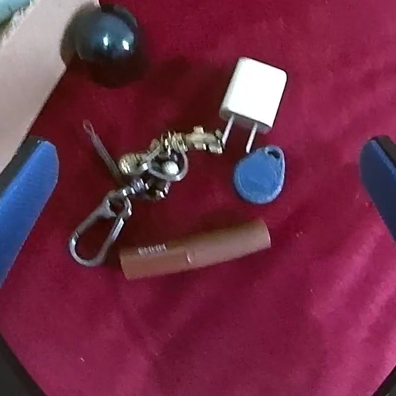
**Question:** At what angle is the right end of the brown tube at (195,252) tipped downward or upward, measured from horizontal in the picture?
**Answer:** 12 degrees upward

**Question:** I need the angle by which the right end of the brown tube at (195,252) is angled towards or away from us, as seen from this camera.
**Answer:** 3 degrees away from us

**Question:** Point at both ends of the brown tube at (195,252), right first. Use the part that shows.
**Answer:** (268,232) and (121,265)

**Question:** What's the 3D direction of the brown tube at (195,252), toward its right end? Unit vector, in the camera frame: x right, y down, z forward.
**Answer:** x=0.97, y=-0.22, z=0.09

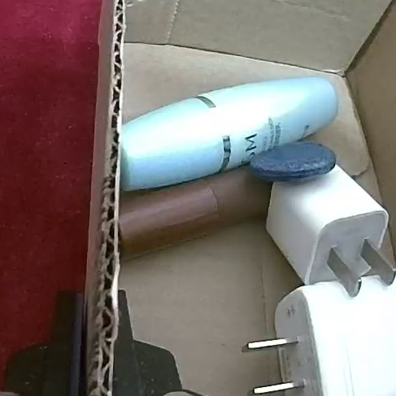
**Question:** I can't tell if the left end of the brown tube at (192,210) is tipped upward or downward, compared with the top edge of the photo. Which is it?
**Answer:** downward

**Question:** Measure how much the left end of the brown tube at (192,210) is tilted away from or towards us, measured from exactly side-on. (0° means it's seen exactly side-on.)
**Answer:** 20 degrees towards us

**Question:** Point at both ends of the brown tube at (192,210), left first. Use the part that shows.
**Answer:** (115,234) and (269,185)

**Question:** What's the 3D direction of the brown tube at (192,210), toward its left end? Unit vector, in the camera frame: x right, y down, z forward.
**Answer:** x=-0.89, y=0.27, z=-0.36

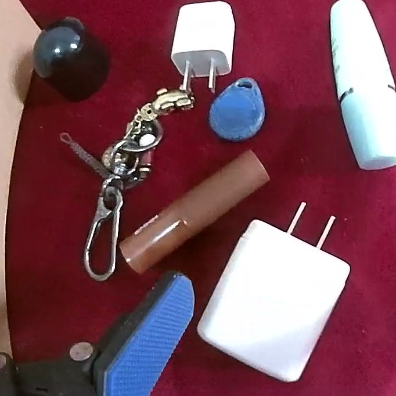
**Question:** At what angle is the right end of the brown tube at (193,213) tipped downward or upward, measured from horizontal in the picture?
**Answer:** 36 degrees upward

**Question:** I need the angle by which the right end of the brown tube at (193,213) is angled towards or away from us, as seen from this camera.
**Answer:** 6 degrees towards us

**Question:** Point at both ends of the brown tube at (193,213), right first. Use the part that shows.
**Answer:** (262,164) and (126,264)

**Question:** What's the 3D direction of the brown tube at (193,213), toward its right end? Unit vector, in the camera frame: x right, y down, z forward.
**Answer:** x=0.82, y=-0.57, z=-0.07

